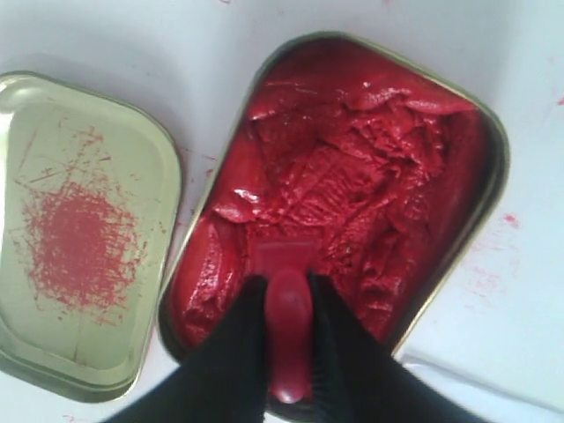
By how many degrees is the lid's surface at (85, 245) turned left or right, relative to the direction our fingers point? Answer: left by 9°
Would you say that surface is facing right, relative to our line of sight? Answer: no
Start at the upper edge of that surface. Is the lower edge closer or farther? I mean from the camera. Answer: farther
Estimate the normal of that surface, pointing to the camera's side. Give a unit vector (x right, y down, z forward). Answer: x=-0.16, y=0.31, z=-0.94
